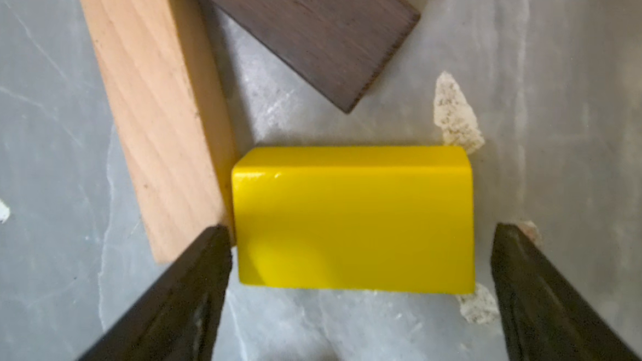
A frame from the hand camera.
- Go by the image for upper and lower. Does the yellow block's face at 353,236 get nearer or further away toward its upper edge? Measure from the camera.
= Nearer.
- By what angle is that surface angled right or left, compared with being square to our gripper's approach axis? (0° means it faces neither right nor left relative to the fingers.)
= Left by 7°.
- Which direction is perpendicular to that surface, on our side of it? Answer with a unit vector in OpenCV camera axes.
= x=-0.19, y=0.43, z=-0.88
